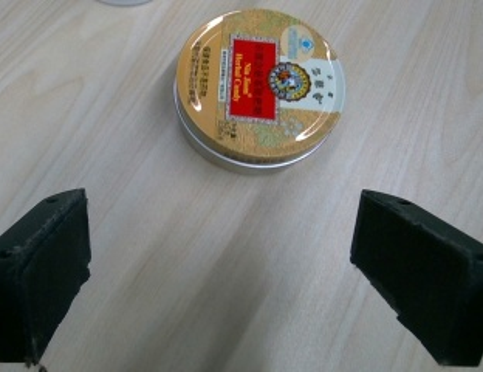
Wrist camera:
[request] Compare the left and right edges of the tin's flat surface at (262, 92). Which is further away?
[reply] The right edge.
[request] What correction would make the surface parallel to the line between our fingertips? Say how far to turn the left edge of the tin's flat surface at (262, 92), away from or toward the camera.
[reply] Turn it 2 degrees away from the camera.
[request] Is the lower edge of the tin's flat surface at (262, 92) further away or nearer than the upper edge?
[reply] Nearer.
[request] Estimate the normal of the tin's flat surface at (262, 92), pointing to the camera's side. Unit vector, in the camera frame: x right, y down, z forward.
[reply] x=0.18, y=-0.27, z=-0.95
